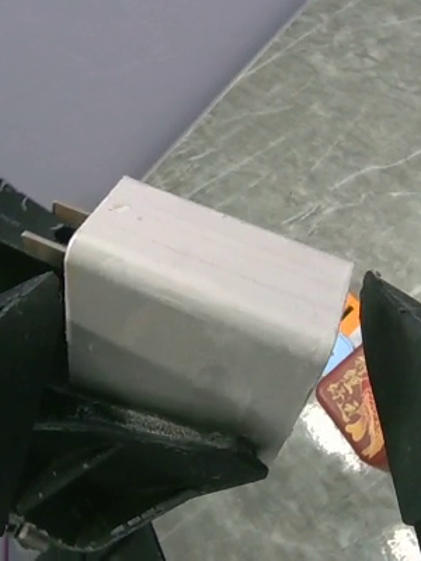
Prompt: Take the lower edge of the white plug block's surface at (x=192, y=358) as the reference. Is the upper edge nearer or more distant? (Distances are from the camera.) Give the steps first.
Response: Normal (right, down, forward): [-0.35, 0.66, -0.67]
Result: nearer

